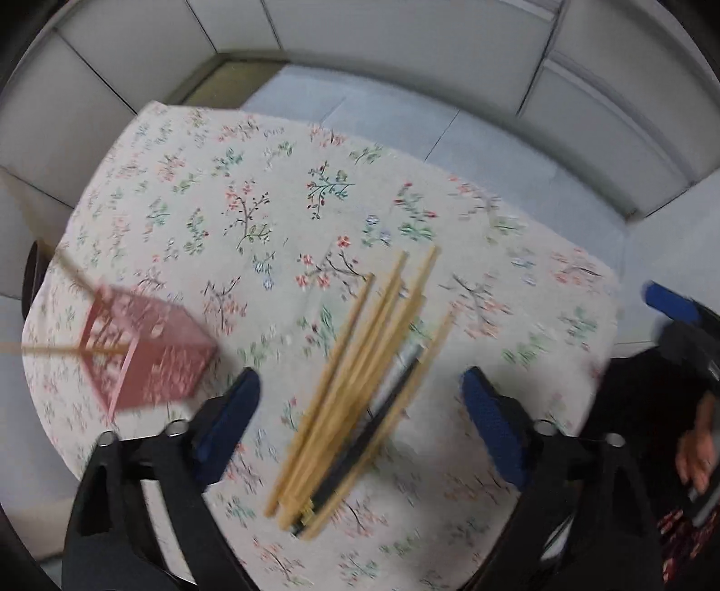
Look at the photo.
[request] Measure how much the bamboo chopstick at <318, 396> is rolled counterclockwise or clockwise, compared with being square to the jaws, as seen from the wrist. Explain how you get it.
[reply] Ends: upper <372, 274>; lower <266, 516>
Axis, lower to upper (right, down, forward): [0.40, -0.91, 0.12]
Fingers: [0.00, -0.26, 0.97]
Result: Clockwise by 25 degrees.
